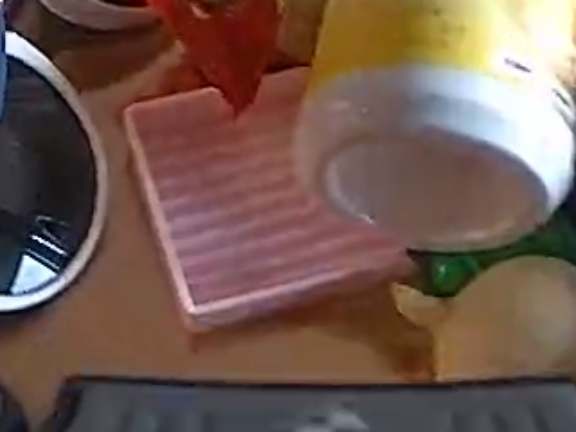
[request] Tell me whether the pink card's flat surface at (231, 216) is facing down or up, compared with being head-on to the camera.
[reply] up
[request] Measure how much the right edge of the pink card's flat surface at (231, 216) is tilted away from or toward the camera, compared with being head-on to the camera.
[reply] toward by 3 degrees
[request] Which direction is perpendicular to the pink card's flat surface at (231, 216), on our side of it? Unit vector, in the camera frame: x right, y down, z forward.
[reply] x=-0.01, y=-0.32, z=-0.95
